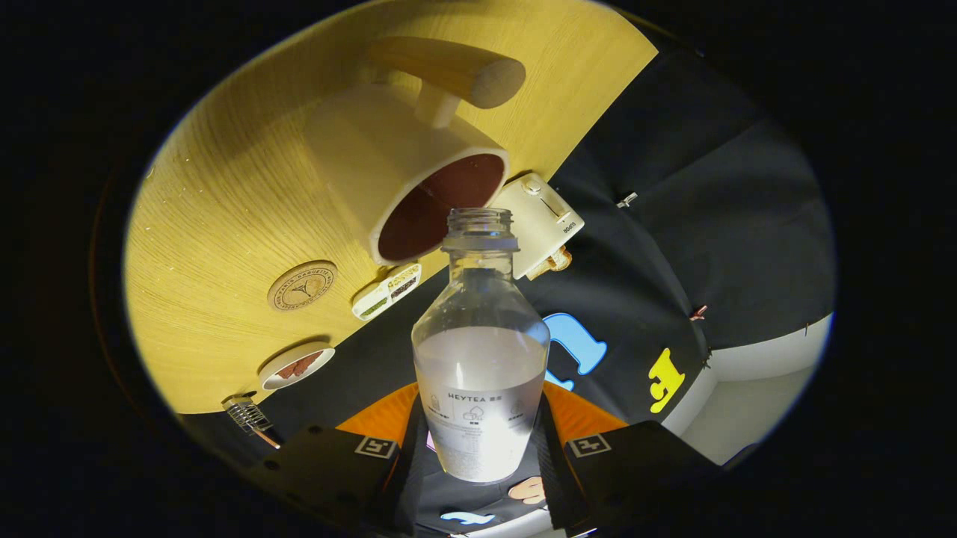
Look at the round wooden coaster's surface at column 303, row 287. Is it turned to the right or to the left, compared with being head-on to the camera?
right
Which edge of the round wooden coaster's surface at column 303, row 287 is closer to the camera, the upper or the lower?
upper
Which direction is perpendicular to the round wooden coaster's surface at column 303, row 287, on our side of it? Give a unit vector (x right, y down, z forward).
x=0.71, y=0.69, z=-0.12
